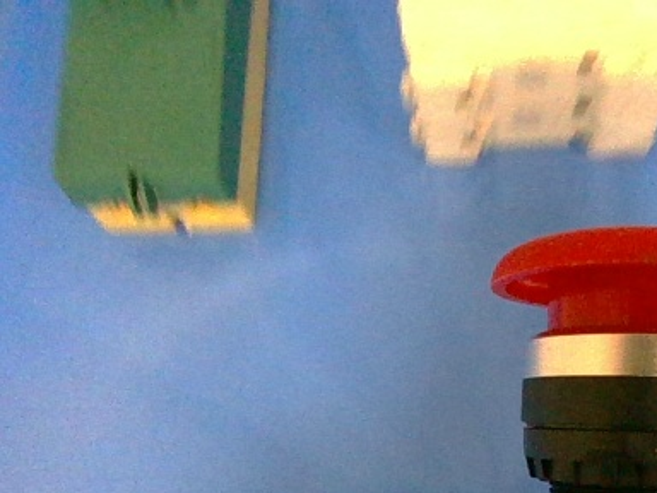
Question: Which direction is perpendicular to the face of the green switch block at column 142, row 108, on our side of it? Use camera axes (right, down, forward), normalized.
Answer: x=-0.21, y=-0.43, z=-0.88

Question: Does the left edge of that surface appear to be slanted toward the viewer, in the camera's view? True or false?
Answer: false

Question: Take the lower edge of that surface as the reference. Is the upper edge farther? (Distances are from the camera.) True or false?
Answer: true

